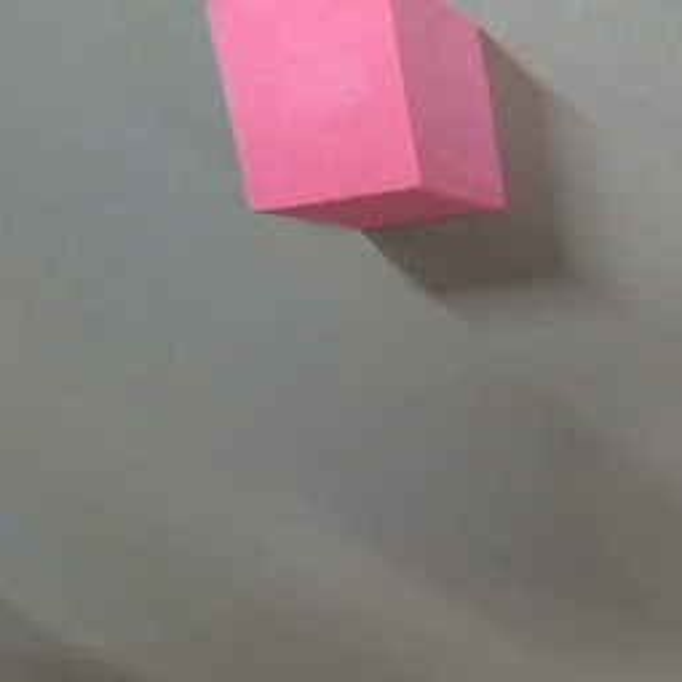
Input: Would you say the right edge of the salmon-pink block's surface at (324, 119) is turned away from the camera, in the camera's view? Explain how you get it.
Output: Normal (right, down, forward): (-0.59, 0.00, -0.81)
Result: No
